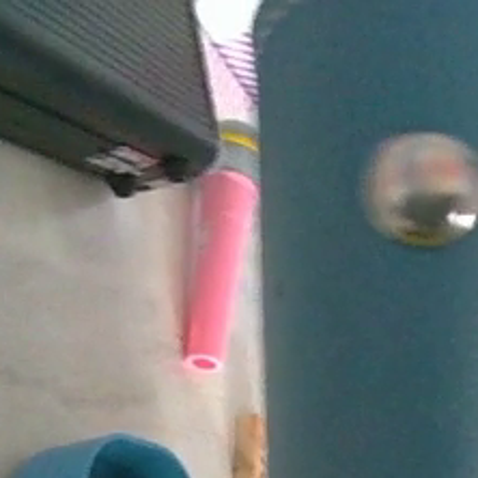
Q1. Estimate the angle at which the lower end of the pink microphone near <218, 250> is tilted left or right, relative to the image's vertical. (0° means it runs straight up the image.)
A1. left by 9 degrees

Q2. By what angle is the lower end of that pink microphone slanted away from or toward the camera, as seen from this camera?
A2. toward the camera by 30 degrees

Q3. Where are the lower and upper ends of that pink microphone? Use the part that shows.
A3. <200, 370> and <238, 121>

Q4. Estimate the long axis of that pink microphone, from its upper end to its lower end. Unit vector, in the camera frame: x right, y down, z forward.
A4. x=-0.15, y=0.85, z=-0.50

